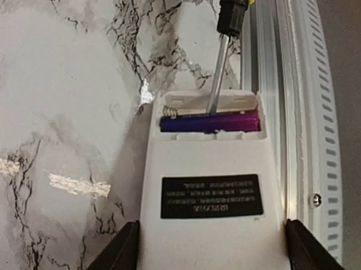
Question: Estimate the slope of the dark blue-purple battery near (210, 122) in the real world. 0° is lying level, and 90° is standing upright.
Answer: 36°.

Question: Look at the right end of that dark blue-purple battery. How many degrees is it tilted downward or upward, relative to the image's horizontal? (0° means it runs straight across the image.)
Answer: Upward by 3°.

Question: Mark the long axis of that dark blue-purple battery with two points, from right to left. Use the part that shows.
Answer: (259, 119) and (160, 125)

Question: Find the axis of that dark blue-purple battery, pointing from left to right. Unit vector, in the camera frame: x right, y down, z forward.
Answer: x=0.99, y=-0.05, z=-0.11

